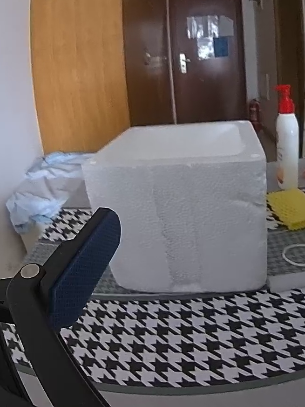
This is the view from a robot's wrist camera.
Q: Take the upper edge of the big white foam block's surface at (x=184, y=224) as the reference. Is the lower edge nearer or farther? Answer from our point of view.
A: farther
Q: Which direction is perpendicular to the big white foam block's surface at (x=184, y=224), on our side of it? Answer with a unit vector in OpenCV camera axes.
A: x=-0.22, y=0.47, z=-0.86
